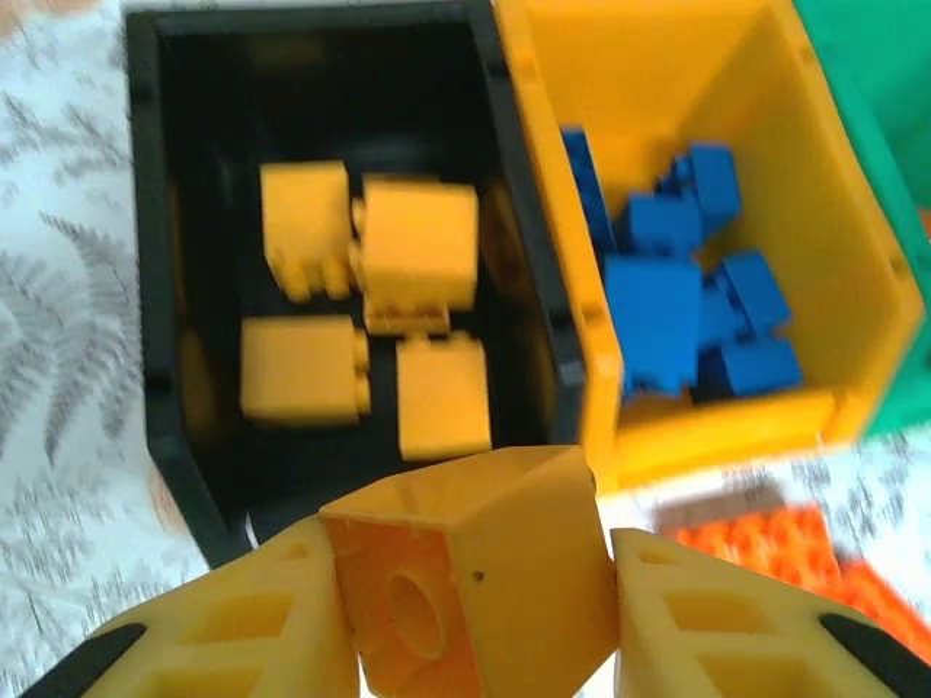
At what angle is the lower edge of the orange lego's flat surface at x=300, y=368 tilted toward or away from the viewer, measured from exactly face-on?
Toward by 12°
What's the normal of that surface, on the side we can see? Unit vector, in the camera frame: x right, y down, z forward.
x=0.15, y=-0.24, z=-0.96
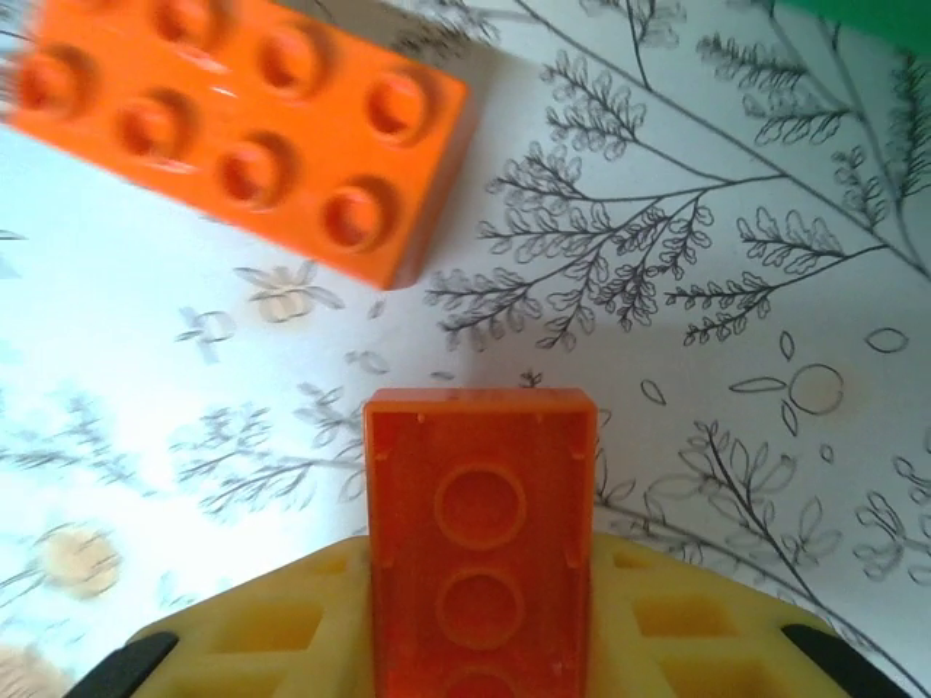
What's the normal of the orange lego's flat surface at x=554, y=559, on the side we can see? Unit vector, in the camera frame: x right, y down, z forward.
x=-0.03, y=0.05, z=-1.00
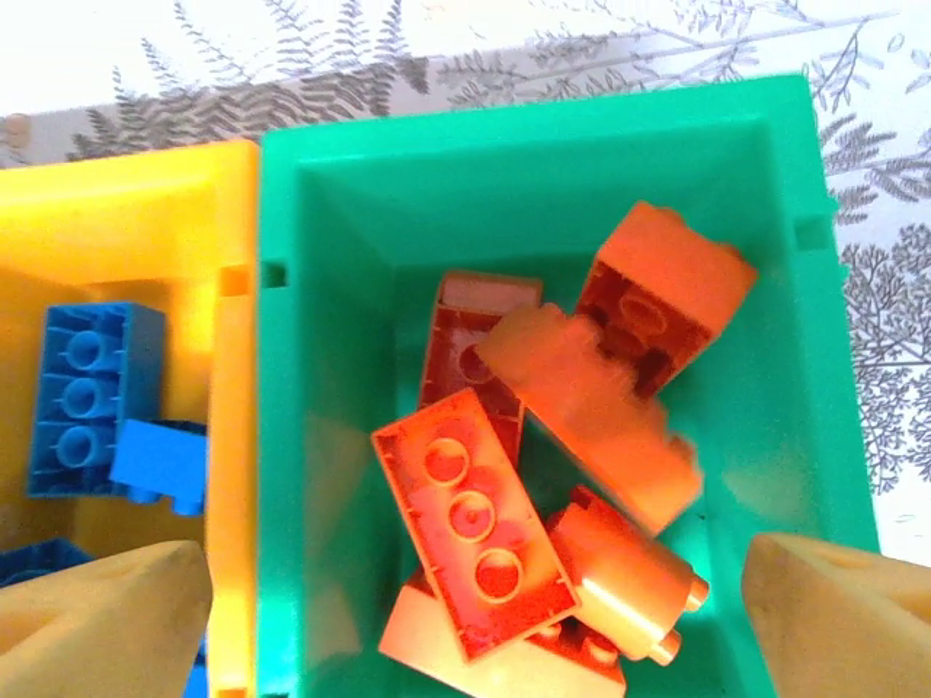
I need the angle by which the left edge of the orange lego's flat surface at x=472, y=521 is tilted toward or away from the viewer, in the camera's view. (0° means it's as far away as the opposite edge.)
Away by 4°
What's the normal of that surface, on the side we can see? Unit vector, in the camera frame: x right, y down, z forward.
x=-0.08, y=-0.30, z=-0.95
